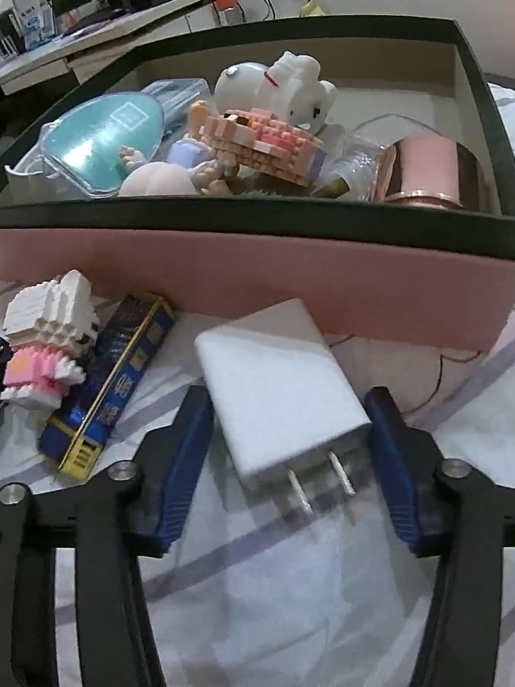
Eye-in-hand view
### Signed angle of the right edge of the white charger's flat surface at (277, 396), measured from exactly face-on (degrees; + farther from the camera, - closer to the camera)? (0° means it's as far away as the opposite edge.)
-7

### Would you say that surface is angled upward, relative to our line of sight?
yes

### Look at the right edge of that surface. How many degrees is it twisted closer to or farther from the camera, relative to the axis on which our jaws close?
closer by 5°

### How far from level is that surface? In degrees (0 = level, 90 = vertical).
5°

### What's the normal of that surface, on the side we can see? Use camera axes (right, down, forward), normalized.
x=-0.15, y=-0.55, z=-0.83

